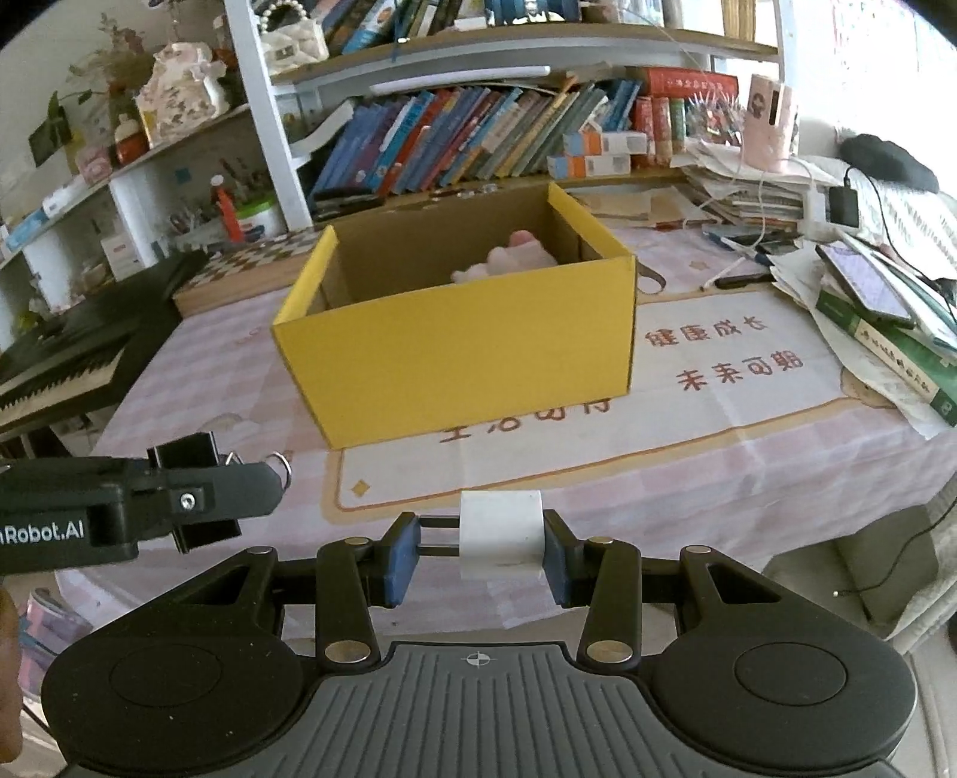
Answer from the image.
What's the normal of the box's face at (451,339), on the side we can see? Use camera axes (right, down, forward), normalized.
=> [0.12, 0.63, -0.76]
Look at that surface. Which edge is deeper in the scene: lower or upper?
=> Lower.
